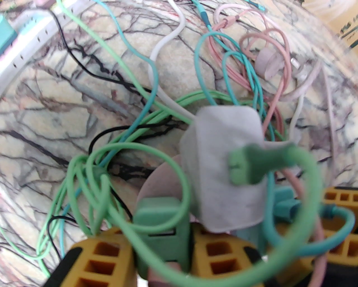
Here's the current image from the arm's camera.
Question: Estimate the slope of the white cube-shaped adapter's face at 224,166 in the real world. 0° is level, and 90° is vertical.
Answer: 2°

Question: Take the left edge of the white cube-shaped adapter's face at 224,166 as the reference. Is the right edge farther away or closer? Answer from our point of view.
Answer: farther away

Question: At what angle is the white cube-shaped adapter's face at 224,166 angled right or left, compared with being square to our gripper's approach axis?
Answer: 0°

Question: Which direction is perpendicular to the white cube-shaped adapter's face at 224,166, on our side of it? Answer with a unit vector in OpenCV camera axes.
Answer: (0.13, -0.19, -0.97)

